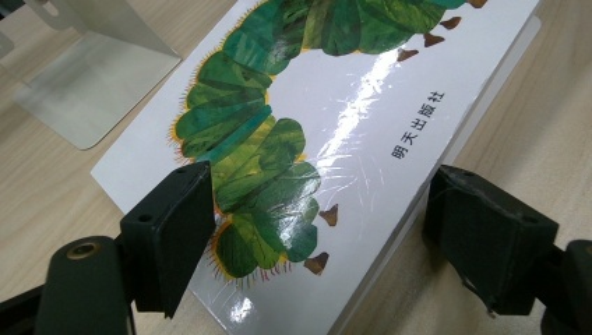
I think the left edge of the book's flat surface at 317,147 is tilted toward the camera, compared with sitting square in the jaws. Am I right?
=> no
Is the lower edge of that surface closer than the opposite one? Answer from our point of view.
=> yes
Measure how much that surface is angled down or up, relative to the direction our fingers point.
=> 41° up
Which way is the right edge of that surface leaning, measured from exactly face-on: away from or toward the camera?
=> toward the camera
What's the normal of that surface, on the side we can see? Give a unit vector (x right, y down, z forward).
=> (-0.29, -0.39, -0.87)
